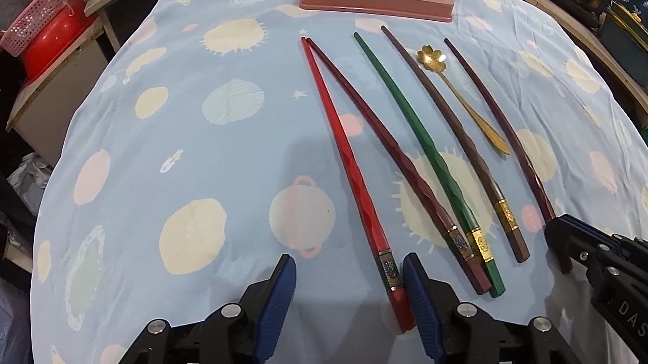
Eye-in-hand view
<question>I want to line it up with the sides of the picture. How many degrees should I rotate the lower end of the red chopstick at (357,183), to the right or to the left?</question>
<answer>turn it left by 20 degrees</answer>
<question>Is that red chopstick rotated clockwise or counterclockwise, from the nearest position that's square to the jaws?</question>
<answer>CCW</answer>
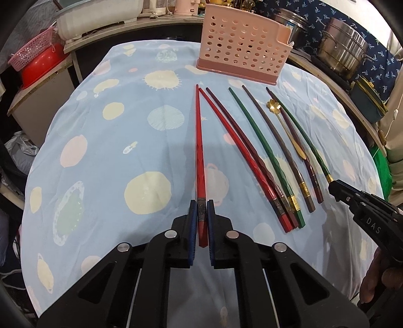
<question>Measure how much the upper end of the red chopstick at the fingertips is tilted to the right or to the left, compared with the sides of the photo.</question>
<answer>left by 2 degrees</answer>
